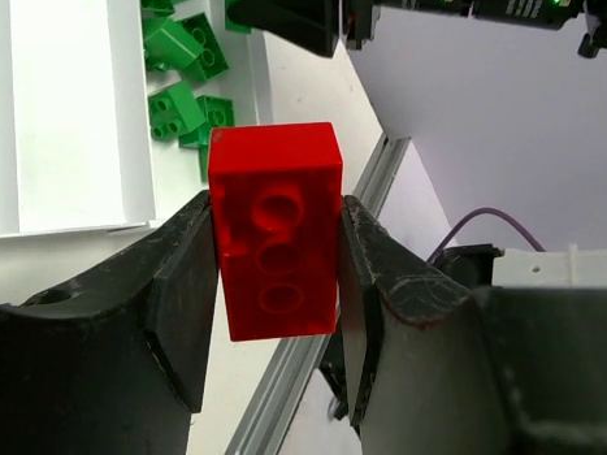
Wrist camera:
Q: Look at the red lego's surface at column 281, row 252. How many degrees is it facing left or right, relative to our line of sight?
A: 5° right
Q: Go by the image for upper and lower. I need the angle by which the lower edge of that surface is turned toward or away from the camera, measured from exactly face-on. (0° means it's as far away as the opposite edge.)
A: 44° away
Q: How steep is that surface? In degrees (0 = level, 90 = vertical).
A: 65°
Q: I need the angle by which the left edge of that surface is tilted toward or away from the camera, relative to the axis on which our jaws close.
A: 6° toward
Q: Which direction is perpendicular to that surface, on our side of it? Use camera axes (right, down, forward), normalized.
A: x=0.10, y=0.66, z=-0.74
